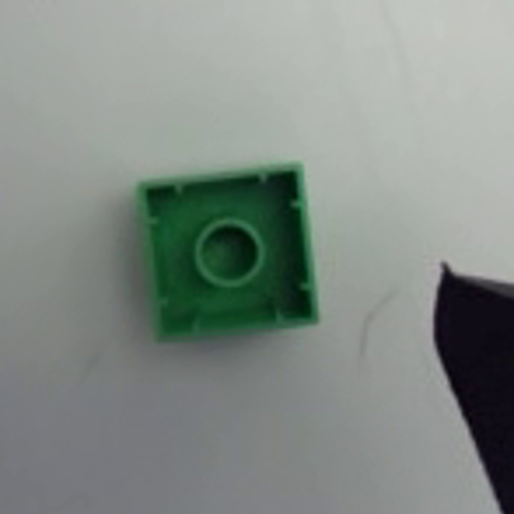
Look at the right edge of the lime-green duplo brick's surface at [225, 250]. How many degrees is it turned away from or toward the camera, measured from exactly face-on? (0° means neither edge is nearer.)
1 degree away from the camera
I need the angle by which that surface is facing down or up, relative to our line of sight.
9 degrees down
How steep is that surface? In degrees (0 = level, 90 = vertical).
2 degrees
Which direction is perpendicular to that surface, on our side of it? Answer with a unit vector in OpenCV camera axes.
(0.06, 0.16, -0.99)
